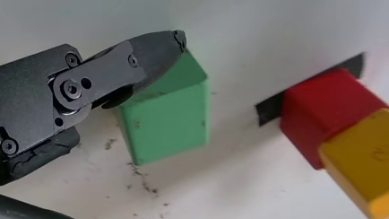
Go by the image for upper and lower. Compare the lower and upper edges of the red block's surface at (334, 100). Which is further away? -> upper
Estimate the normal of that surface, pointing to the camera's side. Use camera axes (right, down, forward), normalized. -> (-0.14, -0.70, -0.70)
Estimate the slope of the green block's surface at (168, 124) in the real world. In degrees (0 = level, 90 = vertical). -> 1 degree
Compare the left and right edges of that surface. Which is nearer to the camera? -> left
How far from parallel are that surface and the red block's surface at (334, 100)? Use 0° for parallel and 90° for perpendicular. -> 90 degrees
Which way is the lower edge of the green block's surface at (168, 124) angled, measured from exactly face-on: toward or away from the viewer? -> away
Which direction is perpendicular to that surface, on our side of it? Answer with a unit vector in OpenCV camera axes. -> (0.41, 0.61, -0.68)
